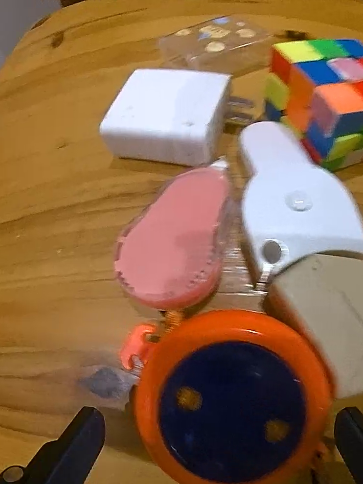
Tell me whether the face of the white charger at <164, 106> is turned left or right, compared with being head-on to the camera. Left
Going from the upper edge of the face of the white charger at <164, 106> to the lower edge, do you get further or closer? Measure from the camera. Closer
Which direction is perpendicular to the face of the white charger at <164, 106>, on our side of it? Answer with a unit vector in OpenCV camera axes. x=-0.16, y=-0.28, z=-0.95
